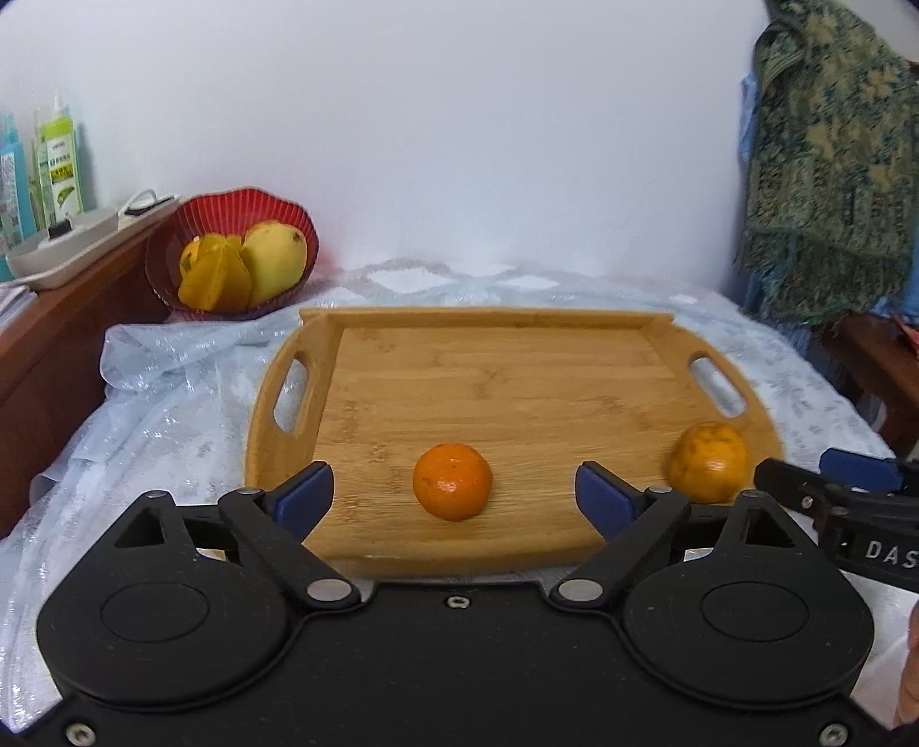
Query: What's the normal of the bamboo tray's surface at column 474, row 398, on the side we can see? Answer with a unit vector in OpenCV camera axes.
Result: (0.05, -0.81, -0.58)
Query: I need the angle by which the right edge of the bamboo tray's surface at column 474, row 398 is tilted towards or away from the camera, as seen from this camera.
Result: 7° away.
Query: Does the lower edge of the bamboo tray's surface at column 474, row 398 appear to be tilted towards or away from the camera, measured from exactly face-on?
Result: Towards.
